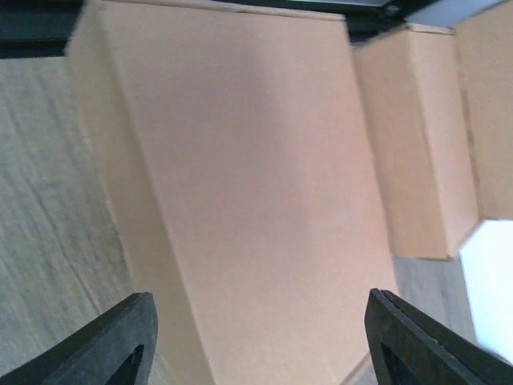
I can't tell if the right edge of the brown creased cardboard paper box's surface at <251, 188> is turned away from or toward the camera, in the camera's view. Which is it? Away.
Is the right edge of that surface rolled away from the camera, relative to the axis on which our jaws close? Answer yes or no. Yes.
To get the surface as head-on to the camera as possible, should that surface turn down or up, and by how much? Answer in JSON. {"turn": "down", "degrees": 5}
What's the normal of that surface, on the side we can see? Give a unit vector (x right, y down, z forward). [0.61, -0.06, -0.79]
